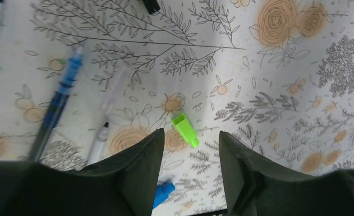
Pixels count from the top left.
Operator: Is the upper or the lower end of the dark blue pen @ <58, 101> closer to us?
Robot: upper
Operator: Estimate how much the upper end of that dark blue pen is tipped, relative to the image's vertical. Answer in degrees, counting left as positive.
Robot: -24
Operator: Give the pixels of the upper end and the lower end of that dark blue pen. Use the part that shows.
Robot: <82, 47> and <32, 161>
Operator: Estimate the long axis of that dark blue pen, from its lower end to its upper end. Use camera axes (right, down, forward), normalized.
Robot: x=0.50, y=-0.83, z=-0.23
